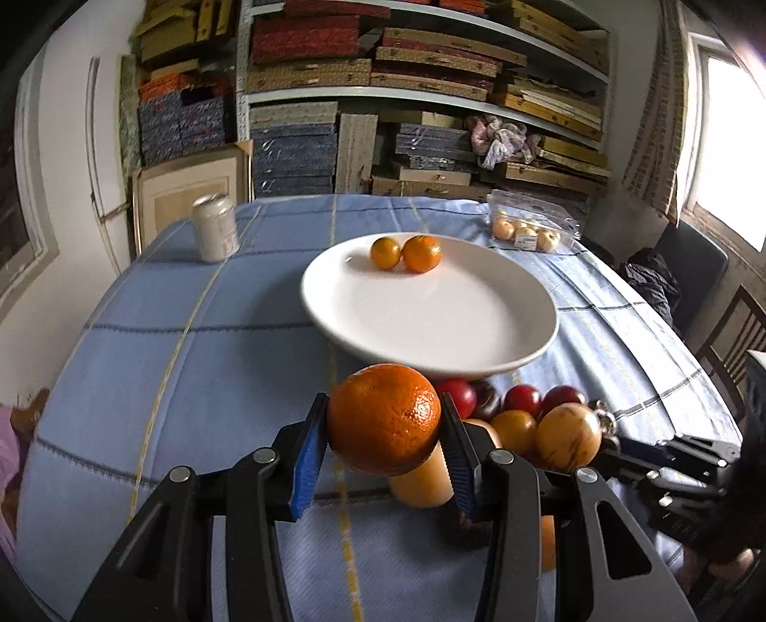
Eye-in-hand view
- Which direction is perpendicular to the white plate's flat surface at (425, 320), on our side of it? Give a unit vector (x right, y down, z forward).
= (0.07, -0.79, -0.61)
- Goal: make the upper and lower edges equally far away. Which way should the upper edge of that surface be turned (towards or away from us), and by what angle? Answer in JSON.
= {"turn": "towards", "degrees": 51}
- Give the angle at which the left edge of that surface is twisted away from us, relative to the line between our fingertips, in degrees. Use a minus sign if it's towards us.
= -3
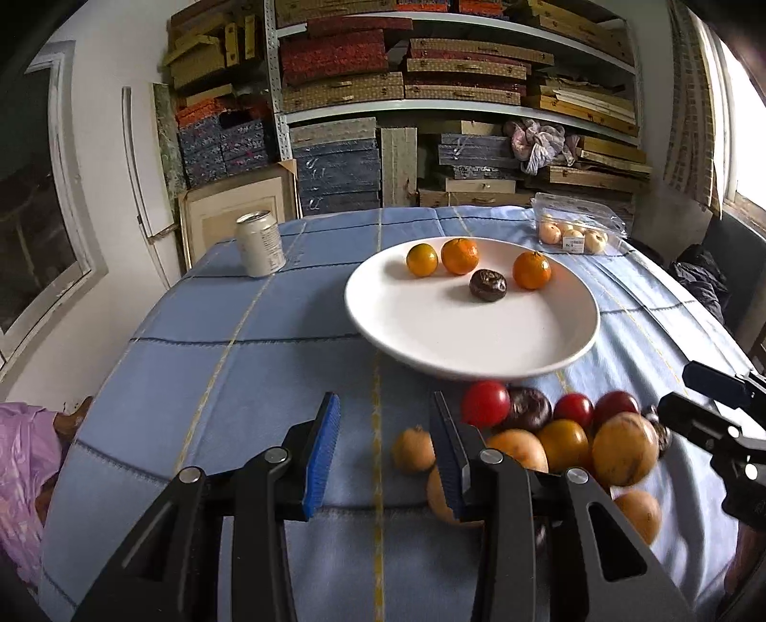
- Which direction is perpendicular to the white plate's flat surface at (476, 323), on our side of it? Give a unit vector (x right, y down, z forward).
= (-0.07, -0.82, -0.57)
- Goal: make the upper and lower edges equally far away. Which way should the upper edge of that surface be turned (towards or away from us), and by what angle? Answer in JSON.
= {"turn": "towards", "degrees": 53}
